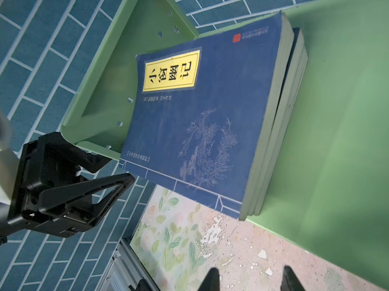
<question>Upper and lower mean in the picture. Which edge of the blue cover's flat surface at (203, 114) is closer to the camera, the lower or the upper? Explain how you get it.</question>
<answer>Normal (right, down, forward): x=-0.74, y=-0.25, z=-0.62
Result: the lower edge</answer>
